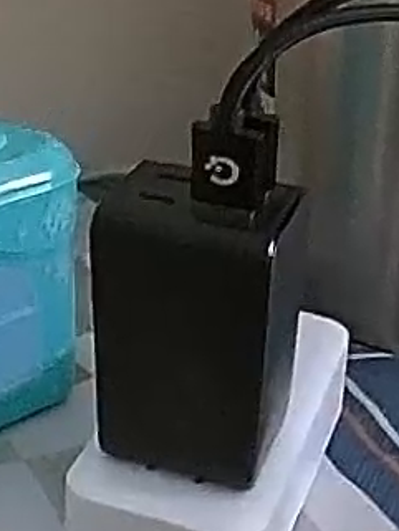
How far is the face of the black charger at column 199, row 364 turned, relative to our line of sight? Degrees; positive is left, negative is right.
17
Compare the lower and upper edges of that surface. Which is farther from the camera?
Lower.
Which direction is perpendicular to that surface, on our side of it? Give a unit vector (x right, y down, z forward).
x=-0.25, y=0.42, z=-0.87
